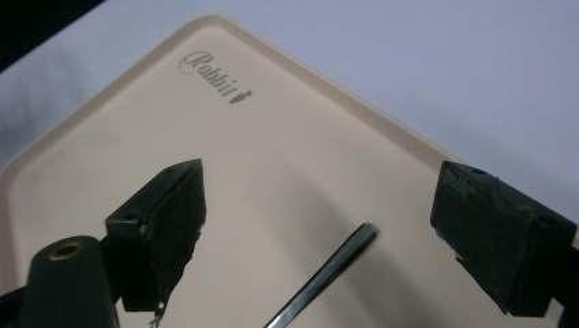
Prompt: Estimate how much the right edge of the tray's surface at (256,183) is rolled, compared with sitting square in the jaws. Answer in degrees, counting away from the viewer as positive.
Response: -17

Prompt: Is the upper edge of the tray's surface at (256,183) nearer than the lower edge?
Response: No.

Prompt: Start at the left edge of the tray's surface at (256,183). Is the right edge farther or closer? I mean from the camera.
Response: Closer.

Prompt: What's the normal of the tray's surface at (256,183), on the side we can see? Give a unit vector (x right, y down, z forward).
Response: [-0.29, -0.48, -0.83]

